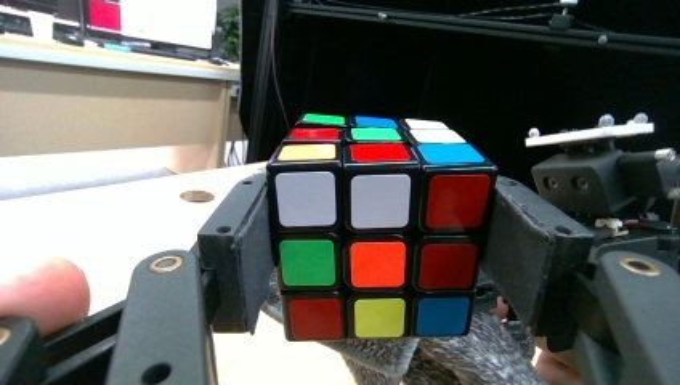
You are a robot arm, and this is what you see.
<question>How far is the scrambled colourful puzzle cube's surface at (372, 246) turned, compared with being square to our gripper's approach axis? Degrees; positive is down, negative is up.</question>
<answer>2</answer>
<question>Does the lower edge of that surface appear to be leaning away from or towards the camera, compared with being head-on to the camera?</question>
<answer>away from the camera</answer>
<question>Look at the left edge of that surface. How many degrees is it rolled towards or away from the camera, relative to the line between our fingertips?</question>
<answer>away from the camera by 2°</answer>
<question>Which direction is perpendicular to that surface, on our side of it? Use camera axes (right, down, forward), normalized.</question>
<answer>(-0.03, 0.33, -0.94)</answer>
